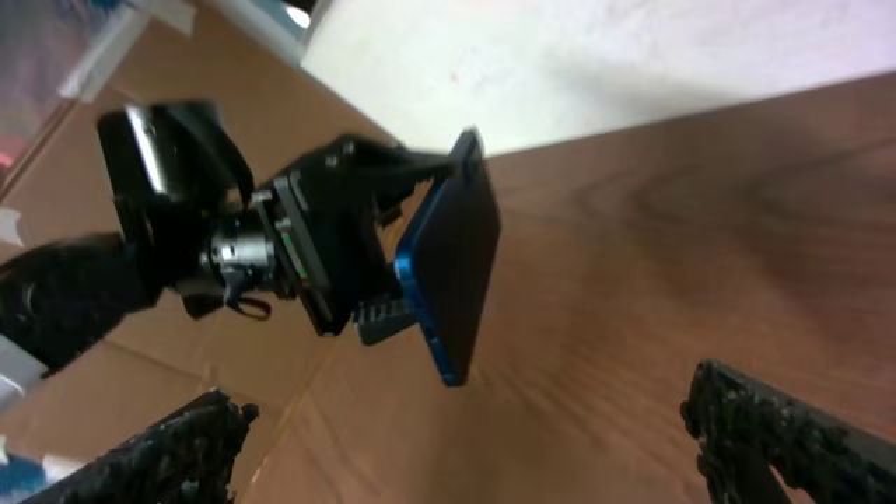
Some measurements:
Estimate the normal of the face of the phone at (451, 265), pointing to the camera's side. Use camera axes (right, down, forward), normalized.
[0.93, -0.13, -0.35]
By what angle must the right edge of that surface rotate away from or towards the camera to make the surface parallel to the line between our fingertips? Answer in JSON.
{"turn": "towards", "degrees": 68}
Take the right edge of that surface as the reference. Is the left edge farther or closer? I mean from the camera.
Closer
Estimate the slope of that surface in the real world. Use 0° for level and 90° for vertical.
62°
